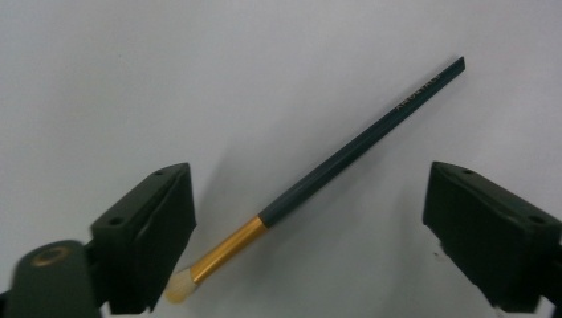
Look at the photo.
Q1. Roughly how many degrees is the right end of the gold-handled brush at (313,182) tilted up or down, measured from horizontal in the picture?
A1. 38 degrees up

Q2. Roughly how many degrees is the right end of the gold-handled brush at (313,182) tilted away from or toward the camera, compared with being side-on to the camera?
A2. 5 degrees away

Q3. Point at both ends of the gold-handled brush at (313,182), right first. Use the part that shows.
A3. (465,61) and (167,297)

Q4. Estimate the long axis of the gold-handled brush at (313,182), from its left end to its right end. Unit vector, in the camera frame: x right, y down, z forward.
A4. [0.78, -0.62, 0.02]

